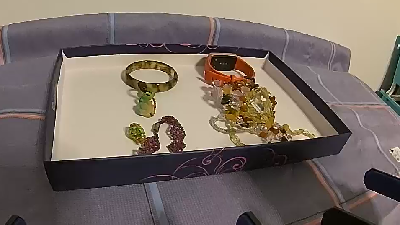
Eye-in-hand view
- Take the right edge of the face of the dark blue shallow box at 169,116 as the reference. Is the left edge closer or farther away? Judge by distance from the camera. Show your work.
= Normal (right, down, forward): (0.21, -0.78, -0.59)
Result: closer
